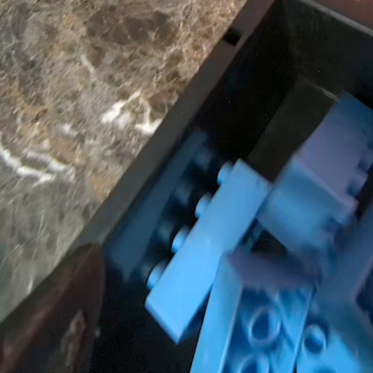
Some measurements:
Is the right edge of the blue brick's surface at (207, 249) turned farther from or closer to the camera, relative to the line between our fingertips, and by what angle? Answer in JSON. {"direction": "closer", "degrees": 14}
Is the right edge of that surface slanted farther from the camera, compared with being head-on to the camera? Nope
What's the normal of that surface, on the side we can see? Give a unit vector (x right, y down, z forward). (-0.39, -0.14, -0.91)
